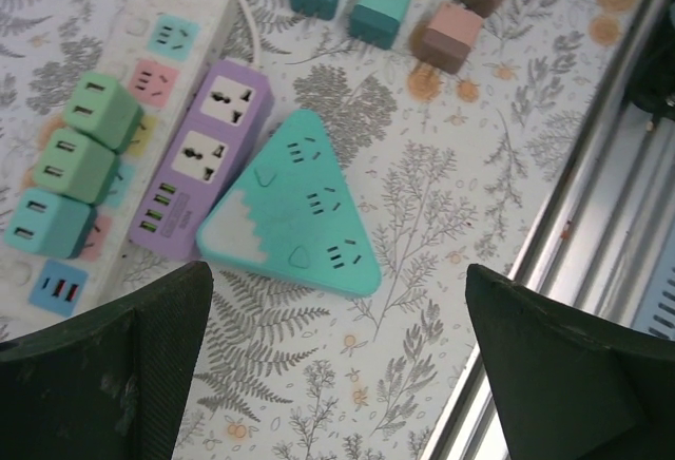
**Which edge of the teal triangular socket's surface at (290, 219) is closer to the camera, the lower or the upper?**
The lower edge.

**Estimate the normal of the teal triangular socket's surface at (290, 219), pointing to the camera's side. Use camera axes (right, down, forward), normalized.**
(0.22, -0.19, -0.96)

